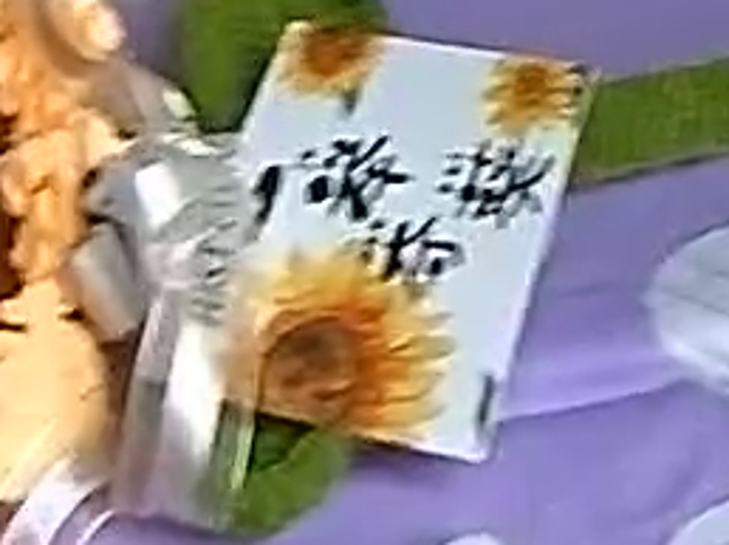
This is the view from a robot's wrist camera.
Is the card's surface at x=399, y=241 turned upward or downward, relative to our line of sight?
upward
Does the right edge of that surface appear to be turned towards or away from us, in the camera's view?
towards us
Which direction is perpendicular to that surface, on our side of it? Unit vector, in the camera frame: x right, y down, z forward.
[-0.24, -0.55, -0.80]
